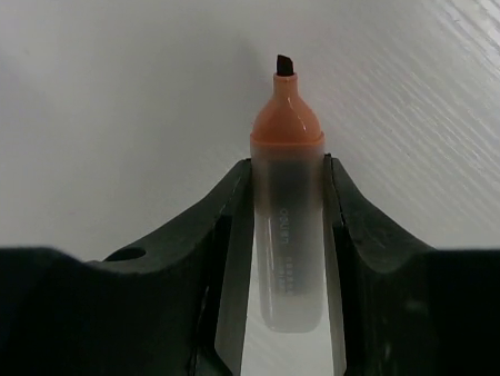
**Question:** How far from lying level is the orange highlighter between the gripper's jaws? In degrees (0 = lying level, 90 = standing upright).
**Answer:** 10°

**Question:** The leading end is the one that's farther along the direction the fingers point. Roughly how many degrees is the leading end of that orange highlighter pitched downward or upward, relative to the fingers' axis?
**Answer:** 61° upward

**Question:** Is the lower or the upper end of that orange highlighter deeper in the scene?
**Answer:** the lower end

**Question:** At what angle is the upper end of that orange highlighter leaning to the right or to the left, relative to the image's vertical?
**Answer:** 1° to the left

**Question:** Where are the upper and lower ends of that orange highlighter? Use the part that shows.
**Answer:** column 286, row 56 and column 292, row 332

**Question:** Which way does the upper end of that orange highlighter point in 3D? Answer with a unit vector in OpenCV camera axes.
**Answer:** x=-0.06, y=-0.86, z=-0.50

